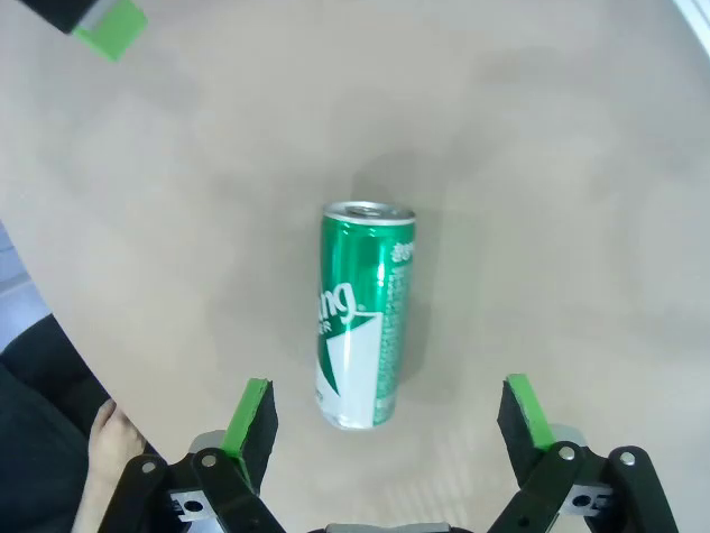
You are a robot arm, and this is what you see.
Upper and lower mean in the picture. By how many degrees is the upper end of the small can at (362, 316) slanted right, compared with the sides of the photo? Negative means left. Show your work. Ends: upper (373, 202); lower (351, 429)
Result: 6
